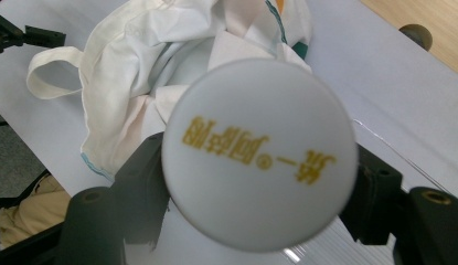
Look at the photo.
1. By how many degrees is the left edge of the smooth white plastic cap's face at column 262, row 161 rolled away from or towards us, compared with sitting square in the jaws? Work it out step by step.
Normal (right, down, forward): x=-0.01, y=-0.11, z=-0.99
Line between the fingertips: x=1.00, y=0.01, z=0.03
Result: Away by 2°.
